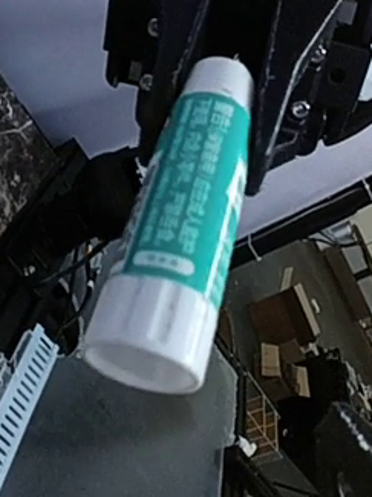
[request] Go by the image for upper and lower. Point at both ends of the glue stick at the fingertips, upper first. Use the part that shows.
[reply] column 223, row 57 and column 140, row 388
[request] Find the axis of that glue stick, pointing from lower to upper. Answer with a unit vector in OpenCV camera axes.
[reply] (0.21, -0.86, 0.47)
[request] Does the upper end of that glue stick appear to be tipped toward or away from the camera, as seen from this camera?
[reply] away from the camera
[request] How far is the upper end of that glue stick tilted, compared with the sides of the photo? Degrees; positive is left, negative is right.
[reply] -14
